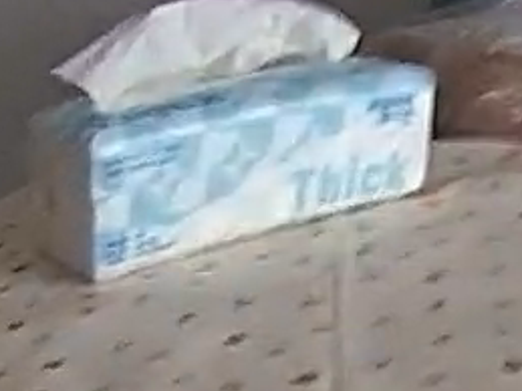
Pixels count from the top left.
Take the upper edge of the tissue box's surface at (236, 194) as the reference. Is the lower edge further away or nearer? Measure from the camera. further away
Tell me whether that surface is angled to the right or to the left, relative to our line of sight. to the right
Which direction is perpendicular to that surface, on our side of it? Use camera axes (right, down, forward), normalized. [0.43, 0.18, -0.88]
